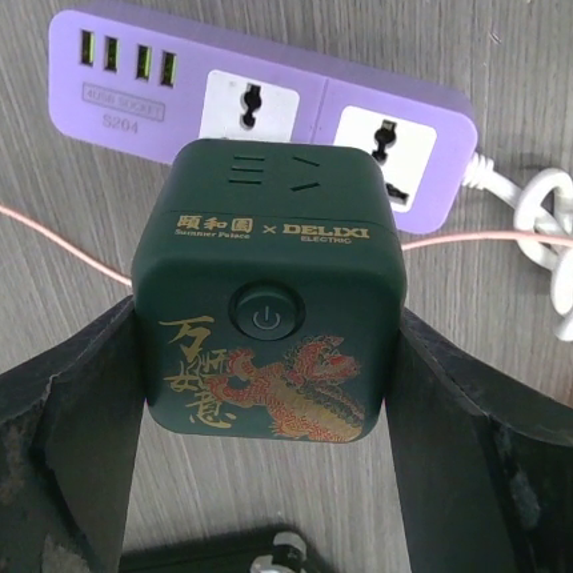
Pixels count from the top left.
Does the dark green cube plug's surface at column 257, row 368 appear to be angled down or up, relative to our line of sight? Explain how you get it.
Normal (right, down, forward): x=-0.03, y=0.58, z=-0.82
Result: Down.
